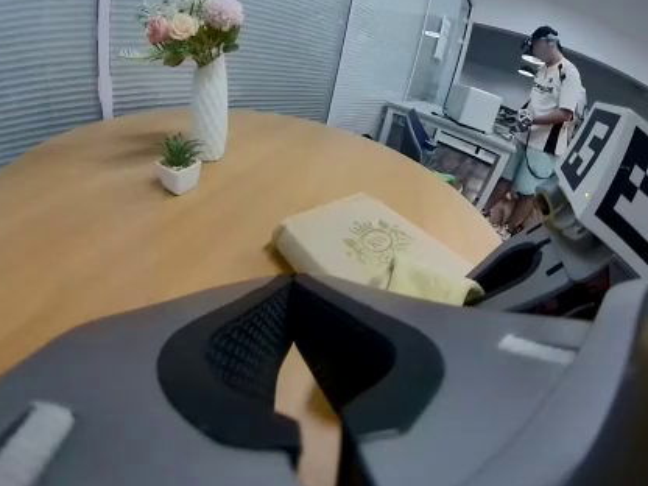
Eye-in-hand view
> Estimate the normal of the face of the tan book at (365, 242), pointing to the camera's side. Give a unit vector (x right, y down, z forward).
(0.22, -0.70, -0.68)
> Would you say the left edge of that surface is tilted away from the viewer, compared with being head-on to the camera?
No
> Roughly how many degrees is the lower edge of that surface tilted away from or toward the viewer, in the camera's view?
Toward by 48 degrees
